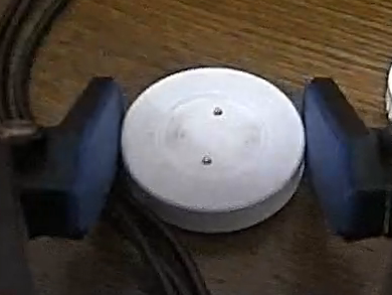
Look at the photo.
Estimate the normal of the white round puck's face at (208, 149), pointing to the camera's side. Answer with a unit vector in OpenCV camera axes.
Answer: x=-0.02, y=-0.53, z=-0.85
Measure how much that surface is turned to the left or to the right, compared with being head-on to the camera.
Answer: 1° left
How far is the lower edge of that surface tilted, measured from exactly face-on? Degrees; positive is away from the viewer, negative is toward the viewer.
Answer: -32
